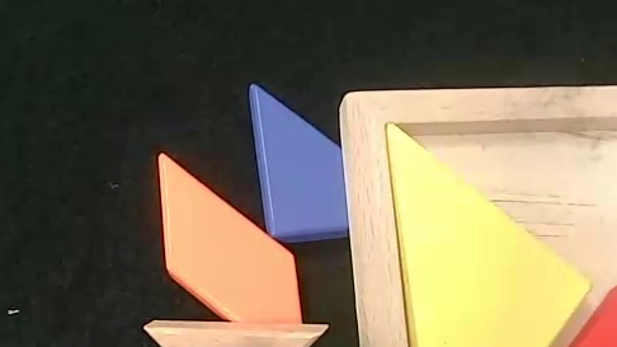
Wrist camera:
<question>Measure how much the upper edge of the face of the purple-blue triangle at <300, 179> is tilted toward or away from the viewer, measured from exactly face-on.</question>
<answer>25 deg away from the viewer</answer>
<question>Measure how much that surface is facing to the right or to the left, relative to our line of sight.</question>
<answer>7 deg to the right</answer>
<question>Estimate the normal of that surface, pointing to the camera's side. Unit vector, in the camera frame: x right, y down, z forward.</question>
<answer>[0.13, -0.43, -0.90]</answer>
